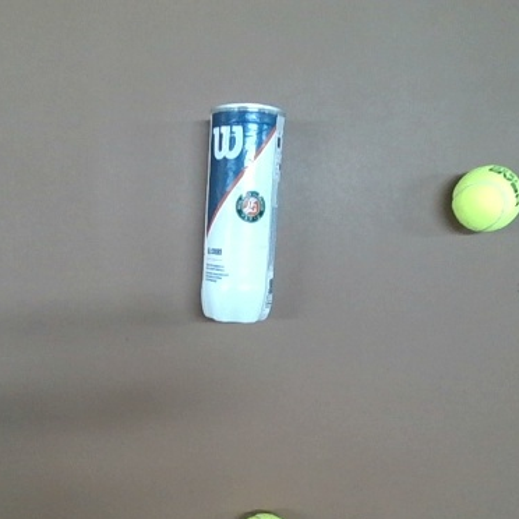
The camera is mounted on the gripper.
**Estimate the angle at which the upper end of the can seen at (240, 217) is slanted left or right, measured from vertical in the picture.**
Right by 1°.

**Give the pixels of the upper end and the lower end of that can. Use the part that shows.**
(241, 104) and (239, 322)

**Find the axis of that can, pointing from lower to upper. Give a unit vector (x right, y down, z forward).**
x=0.01, y=-1.00, z=-0.06

